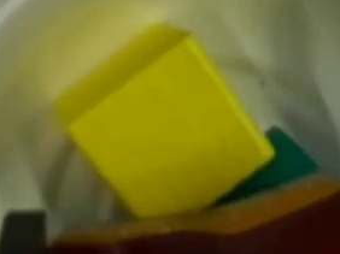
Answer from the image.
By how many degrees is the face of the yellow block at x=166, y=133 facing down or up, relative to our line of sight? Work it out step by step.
Normal (right, down, forward): [0.12, 0.28, -0.95]
Result: 17 deg down.
